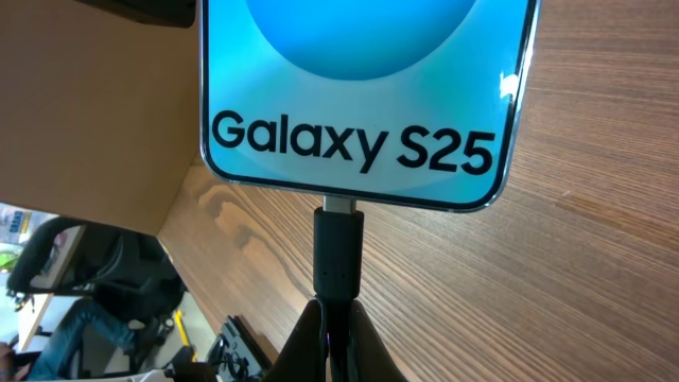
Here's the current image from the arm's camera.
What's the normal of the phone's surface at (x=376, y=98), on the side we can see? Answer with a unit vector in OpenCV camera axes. (-0.17, 0.20, -0.97)
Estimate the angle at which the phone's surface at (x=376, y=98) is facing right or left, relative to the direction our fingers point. Left by 10°.
